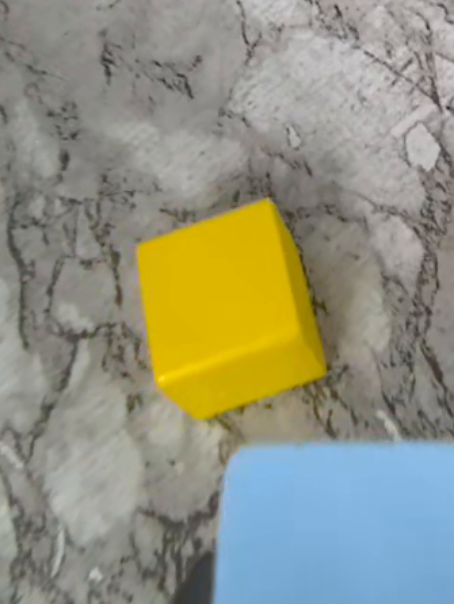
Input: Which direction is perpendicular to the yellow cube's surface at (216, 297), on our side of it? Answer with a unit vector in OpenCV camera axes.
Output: (-0.26, -0.31, -0.91)
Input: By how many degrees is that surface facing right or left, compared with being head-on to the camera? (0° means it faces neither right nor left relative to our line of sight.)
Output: Left by 17 deg.
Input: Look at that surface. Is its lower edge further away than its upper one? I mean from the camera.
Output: No.
